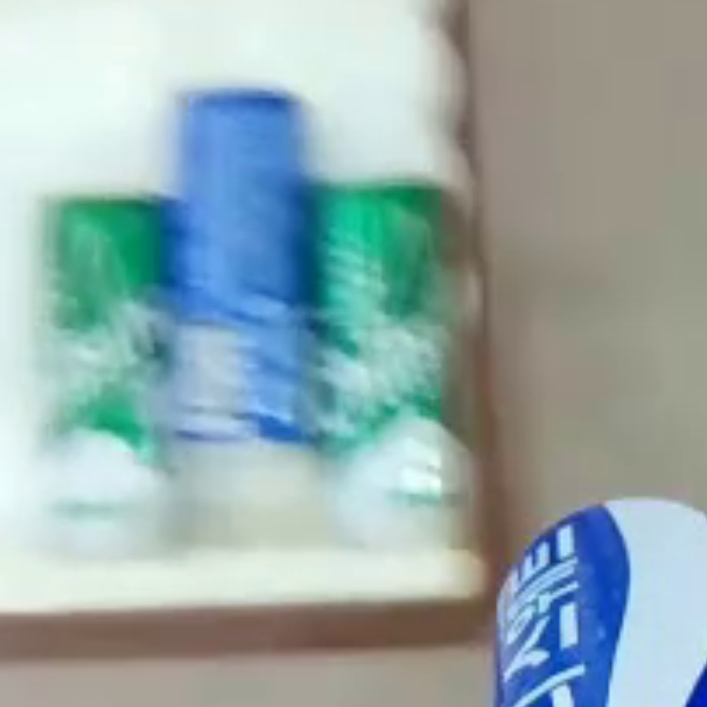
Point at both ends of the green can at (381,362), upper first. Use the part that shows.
(369,181) and (396,544)

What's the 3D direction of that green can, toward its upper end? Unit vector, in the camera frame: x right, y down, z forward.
x=-0.08, y=-1.00, z=0.01

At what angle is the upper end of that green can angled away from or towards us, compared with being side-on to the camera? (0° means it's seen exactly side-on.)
0°.

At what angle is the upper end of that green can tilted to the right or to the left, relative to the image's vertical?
To the left by 4°.

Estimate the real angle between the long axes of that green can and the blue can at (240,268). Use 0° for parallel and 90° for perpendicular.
4°.

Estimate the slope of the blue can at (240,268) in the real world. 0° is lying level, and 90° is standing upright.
1°.

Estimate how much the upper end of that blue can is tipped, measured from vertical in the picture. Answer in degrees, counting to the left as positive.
0

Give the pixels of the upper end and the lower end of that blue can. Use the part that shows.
(241,92) and (243,444)

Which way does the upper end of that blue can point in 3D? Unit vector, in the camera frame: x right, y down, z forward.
x=-0.02, y=-1.00, z=0.05

